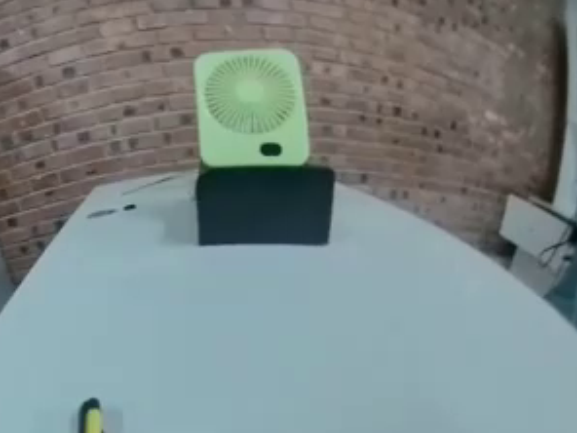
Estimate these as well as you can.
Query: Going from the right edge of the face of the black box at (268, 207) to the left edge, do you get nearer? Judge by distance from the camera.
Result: Yes.
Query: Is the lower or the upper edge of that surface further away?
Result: The lower edge.
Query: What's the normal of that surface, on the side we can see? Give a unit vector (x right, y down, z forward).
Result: (0.22, 0.26, -0.94)
